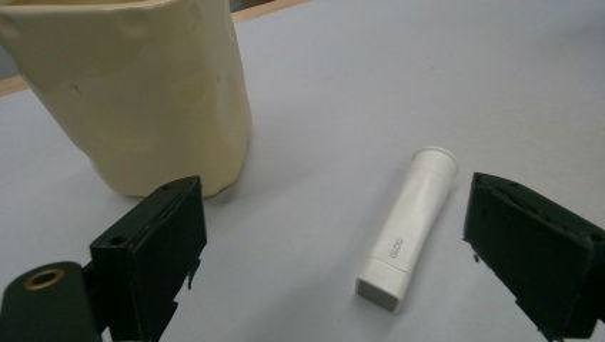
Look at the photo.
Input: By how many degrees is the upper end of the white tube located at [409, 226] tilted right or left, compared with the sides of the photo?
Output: Right by 24°.
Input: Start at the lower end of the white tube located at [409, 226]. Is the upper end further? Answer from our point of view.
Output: Yes.
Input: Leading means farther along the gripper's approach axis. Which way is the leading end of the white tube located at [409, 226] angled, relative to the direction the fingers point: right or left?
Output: Right.
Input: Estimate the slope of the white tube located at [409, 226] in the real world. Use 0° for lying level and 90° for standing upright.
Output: 2°.
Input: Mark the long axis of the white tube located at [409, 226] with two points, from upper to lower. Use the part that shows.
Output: [442, 148] and [374, 303]
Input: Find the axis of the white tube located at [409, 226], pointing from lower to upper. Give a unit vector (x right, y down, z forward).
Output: x=0.52, y=-0.66, z=0.55
